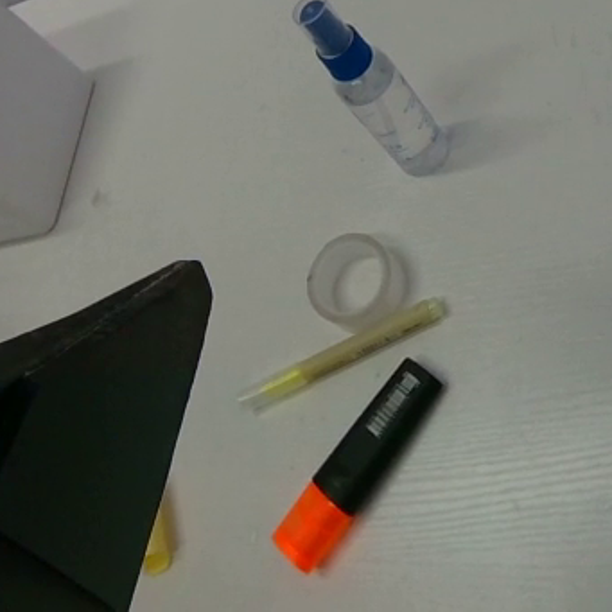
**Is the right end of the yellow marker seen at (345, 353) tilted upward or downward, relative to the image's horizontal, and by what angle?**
26° upward

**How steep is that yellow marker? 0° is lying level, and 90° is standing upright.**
1°

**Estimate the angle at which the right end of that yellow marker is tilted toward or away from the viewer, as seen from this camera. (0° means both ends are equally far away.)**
22° toward the viewer

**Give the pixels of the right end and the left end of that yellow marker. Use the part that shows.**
(444, 304) and (241, 405)

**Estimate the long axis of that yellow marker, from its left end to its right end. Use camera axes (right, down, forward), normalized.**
(0.82, -0.42, -0.38)

